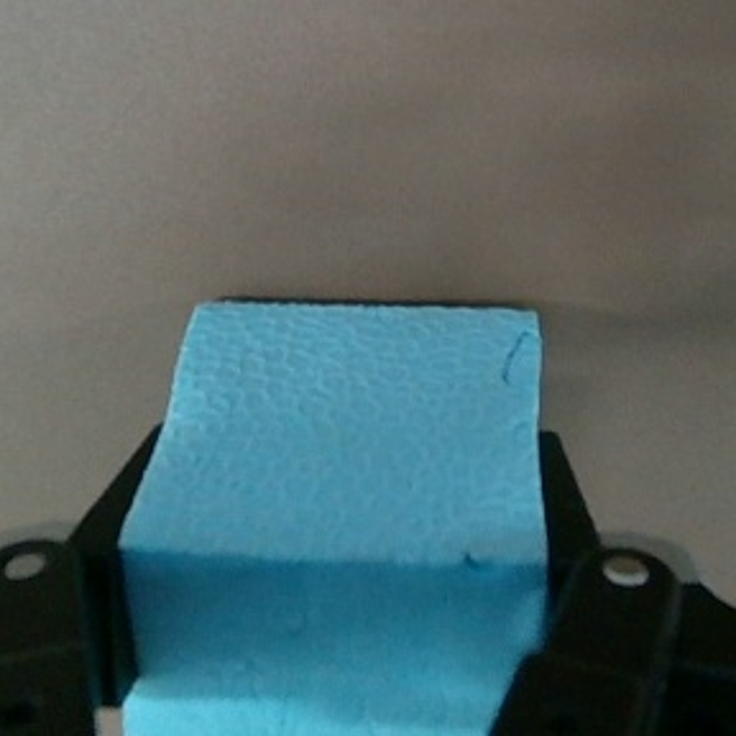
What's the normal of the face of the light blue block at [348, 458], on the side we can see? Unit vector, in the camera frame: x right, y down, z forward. x=0.00, y=-0.75, z=-0.66
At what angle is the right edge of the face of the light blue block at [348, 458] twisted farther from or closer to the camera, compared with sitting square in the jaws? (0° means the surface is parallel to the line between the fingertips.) 3 degrees farther from the camera
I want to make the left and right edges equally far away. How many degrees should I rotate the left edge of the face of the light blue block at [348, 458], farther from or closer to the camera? Turn it 1 degree closer to the camera
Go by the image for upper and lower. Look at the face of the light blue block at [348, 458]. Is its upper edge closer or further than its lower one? Further
